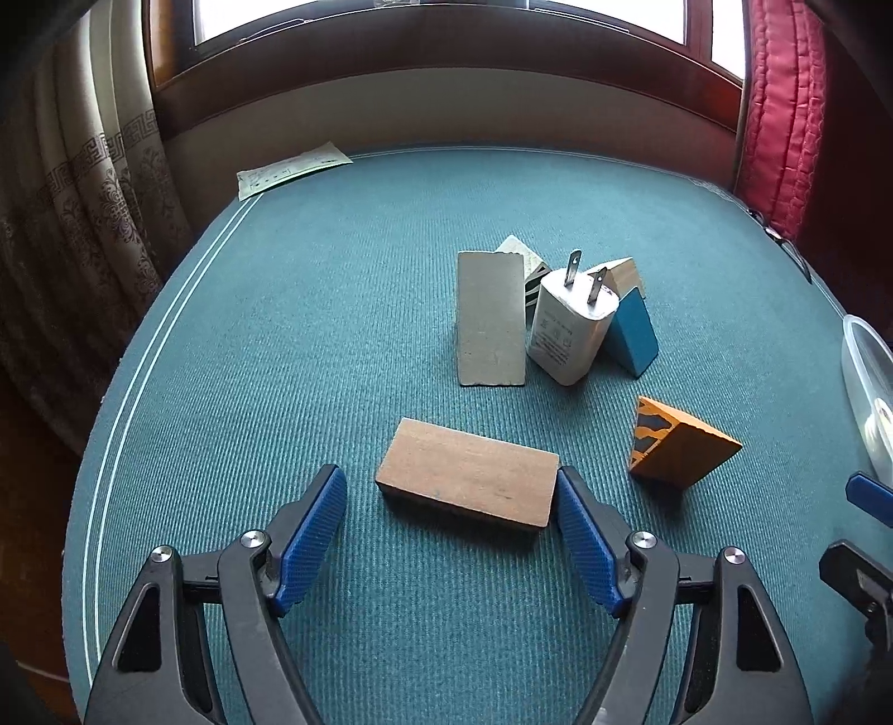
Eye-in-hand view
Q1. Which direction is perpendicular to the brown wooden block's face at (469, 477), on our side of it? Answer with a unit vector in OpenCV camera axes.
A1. (-0.05, -0.61, -0.79)

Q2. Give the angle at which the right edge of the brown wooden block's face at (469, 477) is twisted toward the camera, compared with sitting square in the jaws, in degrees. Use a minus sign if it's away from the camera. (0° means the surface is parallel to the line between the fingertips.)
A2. 4

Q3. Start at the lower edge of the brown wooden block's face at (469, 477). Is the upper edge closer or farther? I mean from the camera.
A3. farther

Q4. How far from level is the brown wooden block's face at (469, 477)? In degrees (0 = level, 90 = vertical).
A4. 3 degrees

